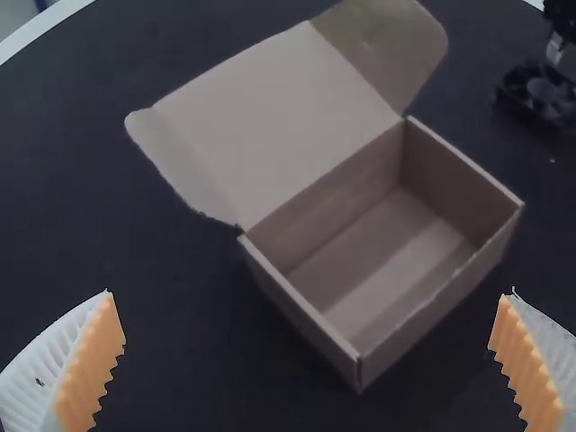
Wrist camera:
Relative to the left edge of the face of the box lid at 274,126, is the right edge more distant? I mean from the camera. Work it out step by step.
Normal (right, down, forward): [0.17, -0.29, -0.94]
Result: yes
